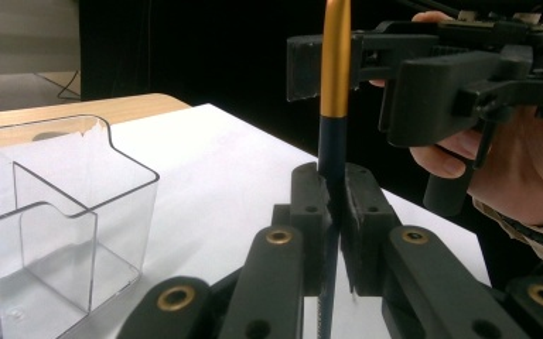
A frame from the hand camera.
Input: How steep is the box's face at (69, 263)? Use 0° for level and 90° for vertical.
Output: 89°.
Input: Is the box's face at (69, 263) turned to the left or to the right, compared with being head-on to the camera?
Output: Right.
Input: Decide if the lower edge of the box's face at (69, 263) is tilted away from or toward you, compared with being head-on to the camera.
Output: Away.
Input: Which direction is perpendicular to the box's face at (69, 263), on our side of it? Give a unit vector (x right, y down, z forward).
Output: [0.84, 0.47, -0.27]
